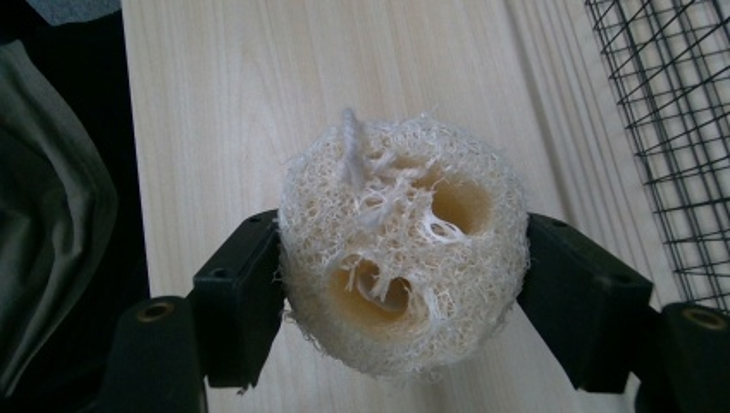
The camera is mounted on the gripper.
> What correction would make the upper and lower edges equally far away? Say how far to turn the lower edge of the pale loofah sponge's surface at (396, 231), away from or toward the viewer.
Turn it 4° toward the viewer
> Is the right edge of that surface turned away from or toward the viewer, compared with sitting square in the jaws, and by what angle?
1° away from the viewer
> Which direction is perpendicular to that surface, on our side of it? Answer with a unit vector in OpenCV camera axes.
(0.02, 0.01, -1.00)
